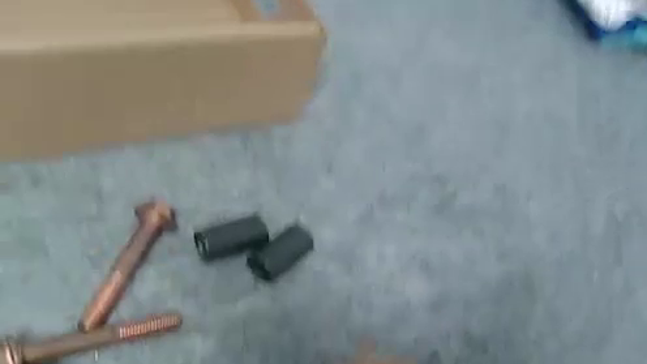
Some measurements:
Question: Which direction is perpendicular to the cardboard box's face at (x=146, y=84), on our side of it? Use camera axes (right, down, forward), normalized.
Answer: [0.40, 0.77, -0.50]

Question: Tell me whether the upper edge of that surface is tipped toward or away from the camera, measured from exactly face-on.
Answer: toward

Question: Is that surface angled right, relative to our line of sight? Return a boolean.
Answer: true

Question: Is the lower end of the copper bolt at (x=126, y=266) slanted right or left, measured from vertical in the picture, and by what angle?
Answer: left by 32 deg

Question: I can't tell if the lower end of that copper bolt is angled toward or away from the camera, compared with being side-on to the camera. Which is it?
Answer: toward

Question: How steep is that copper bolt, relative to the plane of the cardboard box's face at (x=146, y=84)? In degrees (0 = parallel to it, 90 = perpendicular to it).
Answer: 46 deg

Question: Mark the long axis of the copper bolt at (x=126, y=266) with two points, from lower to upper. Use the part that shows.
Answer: (x=85, y=331) and (x=165, y=203)

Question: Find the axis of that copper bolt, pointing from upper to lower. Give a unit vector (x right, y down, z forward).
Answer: [-0.34, 0.71, -0.61]

